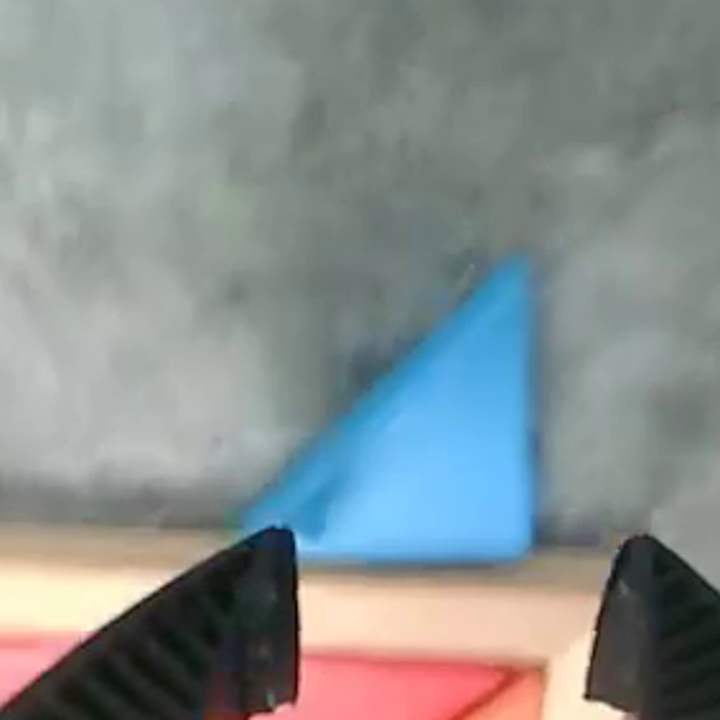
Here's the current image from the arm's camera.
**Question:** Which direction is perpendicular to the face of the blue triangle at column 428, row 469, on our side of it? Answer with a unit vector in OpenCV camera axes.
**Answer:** [-0.02, 0.35, -0.94]

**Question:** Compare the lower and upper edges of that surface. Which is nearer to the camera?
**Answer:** upper

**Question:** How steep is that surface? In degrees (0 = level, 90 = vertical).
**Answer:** 3°

